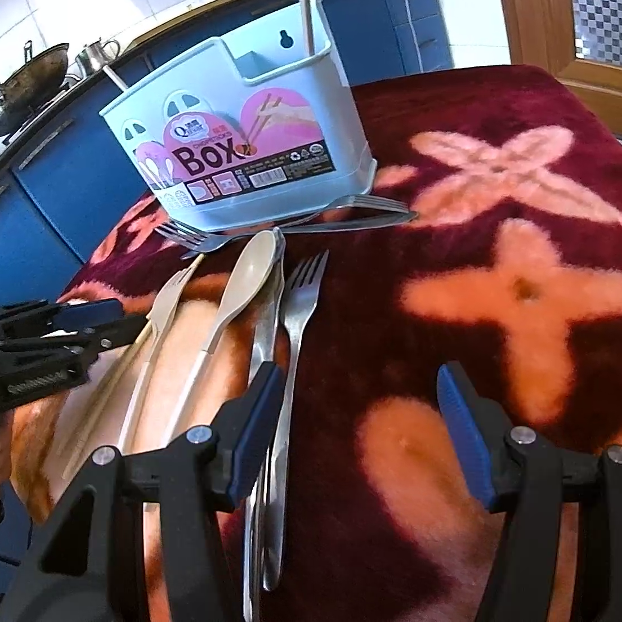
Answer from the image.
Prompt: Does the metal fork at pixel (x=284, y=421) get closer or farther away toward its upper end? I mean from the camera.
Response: Farther away

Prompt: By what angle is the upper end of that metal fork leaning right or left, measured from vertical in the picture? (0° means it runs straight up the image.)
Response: 6 degrees right

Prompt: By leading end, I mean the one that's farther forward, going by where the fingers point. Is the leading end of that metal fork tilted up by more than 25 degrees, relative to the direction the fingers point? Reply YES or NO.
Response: YES

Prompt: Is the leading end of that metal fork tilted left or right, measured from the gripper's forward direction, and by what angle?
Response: 1 degree right

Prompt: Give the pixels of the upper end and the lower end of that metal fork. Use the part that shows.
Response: (x=309, y=247) and (x=271, y=591)

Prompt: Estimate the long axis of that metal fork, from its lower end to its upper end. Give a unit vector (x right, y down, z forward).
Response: x=0.10, y=-0.81, z=0.58

